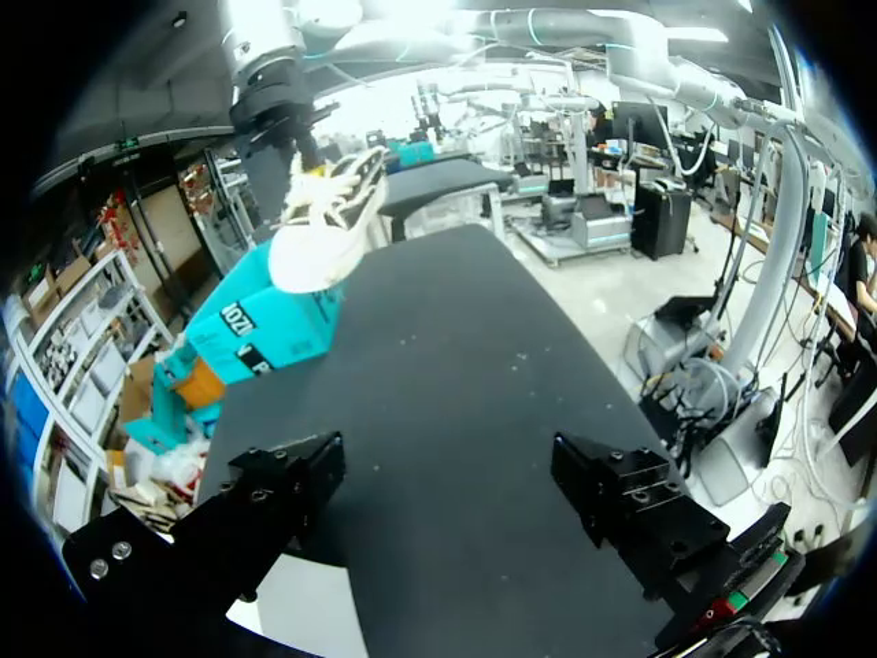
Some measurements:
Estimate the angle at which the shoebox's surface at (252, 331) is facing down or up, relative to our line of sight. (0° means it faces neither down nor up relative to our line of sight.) 40° down
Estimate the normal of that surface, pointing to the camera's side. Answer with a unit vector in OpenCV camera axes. [0.17, 0.60, -0.78]
